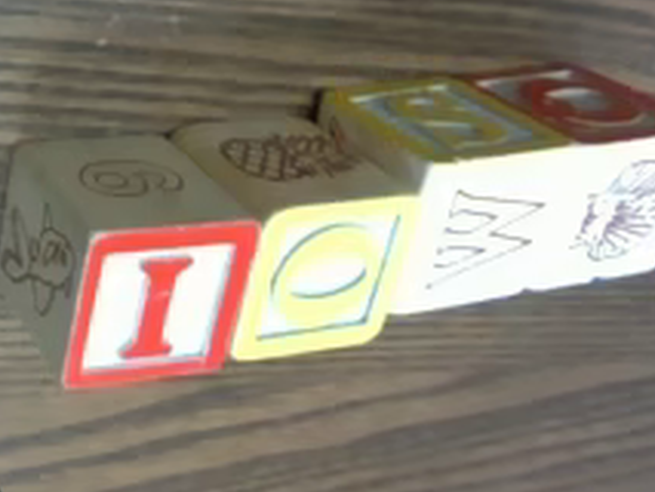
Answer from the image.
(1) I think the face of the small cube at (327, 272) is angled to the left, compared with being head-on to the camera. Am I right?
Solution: No.
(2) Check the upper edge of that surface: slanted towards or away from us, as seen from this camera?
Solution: Towards.
